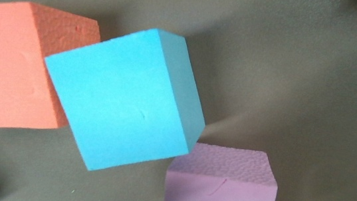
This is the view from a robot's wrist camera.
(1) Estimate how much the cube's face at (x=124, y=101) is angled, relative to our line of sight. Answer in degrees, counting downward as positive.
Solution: 10
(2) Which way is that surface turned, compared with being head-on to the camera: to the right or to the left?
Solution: left
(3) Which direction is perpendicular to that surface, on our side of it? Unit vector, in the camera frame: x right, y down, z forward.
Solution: (-0.20, 0.15, -0.97)
